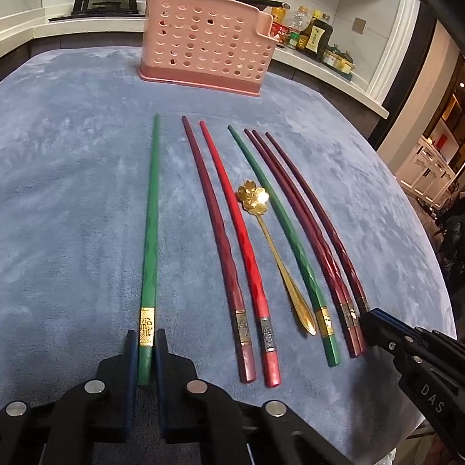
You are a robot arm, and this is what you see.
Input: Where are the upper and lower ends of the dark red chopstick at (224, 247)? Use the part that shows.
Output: (183, 116) and (248, 382)
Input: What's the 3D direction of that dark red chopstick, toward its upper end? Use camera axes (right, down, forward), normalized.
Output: (-0.23, -0.81, 0.54)
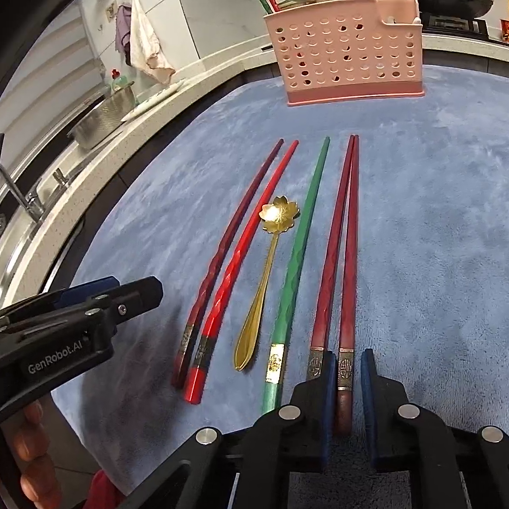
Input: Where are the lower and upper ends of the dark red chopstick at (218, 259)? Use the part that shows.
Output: (176, 388) and (282, 139)
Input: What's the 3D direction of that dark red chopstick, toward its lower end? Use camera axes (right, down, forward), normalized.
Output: (-0.30, 0.80, -0.52)
